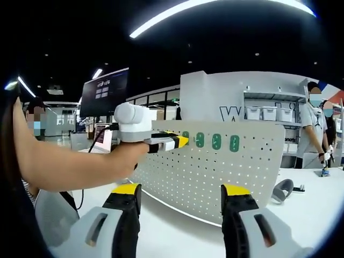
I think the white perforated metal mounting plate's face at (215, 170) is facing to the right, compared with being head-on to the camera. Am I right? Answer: nope
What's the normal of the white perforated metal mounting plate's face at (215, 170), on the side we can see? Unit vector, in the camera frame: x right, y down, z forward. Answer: [-0.63, 0.02, -0.78]
